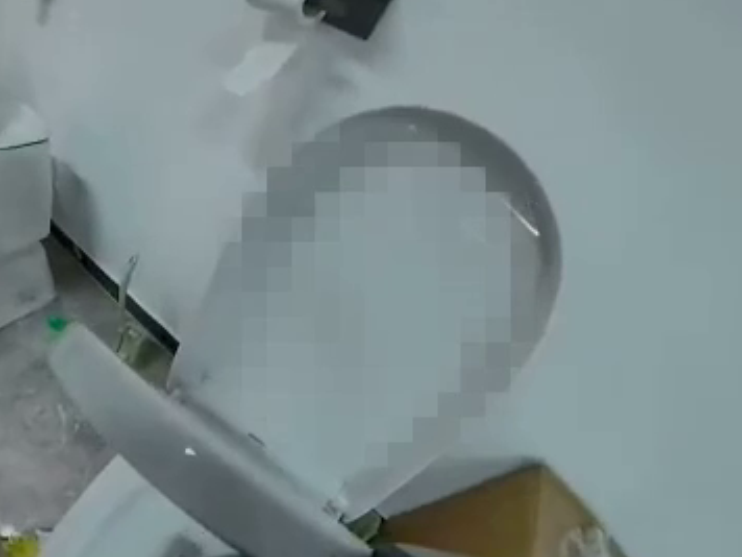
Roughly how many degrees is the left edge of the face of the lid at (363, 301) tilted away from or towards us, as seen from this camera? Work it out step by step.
Normal (right, down, forward): [-0.21, 0.18, -0.96]
Result: Away by 14 degrees

